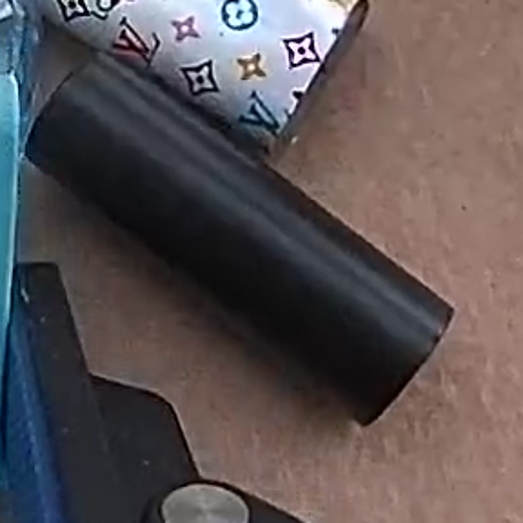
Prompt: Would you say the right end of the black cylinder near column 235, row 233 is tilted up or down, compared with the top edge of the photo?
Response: Down

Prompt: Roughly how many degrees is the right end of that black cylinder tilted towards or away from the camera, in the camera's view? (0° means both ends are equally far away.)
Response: Towards by 2°

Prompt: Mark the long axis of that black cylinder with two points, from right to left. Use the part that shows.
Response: column 417, row 372 and column 52, row 94

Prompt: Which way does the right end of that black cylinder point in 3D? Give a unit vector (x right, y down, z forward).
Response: x=0.80, y=0.61, z=-0.01

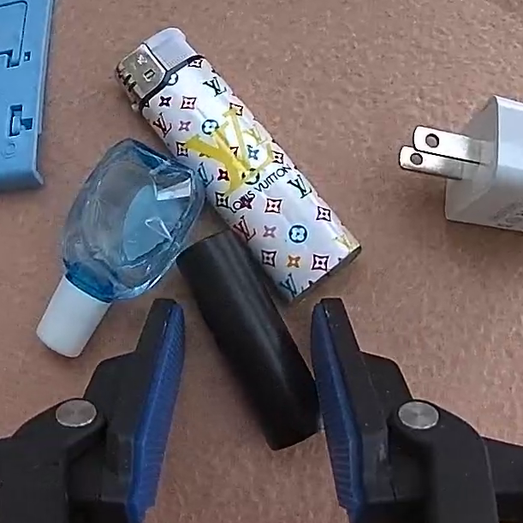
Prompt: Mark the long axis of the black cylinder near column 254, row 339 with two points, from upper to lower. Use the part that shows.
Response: column 206, row 237 and column 303, row 439

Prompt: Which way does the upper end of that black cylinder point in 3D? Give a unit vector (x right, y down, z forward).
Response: x=-0.43, y=-0.90, z=0.08

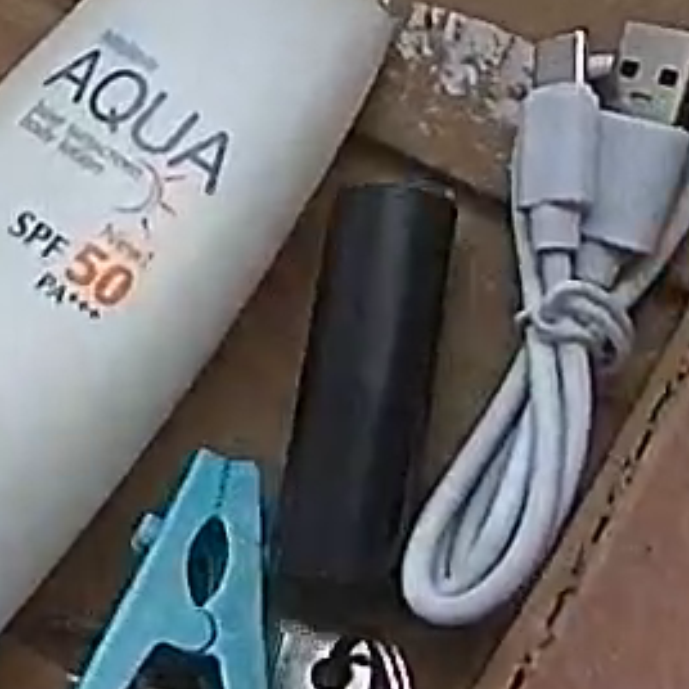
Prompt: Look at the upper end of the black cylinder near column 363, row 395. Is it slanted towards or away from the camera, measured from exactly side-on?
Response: Away

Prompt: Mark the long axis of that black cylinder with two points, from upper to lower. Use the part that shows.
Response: column 399, row 177 and column 326, row 613

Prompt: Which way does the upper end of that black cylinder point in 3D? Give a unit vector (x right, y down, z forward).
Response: x=0.16, y=-0.96, z=0.24

